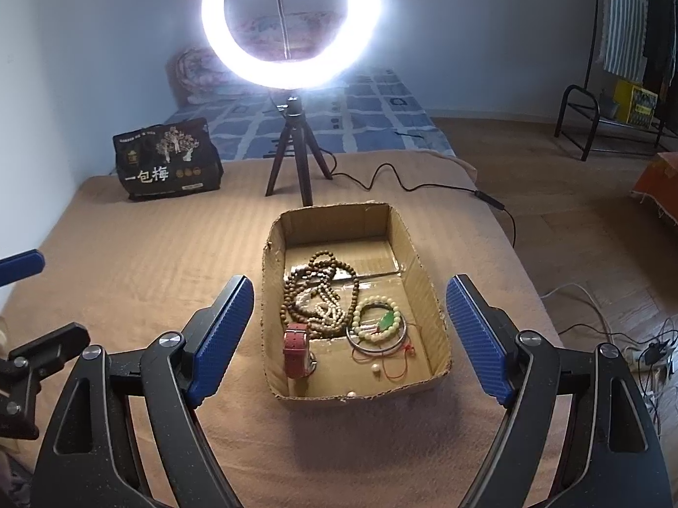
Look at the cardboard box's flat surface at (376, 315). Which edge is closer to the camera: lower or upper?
the lower edge
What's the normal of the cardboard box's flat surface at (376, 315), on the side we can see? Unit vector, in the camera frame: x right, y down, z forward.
x=-0.04, y=-0.69, z=-0.73
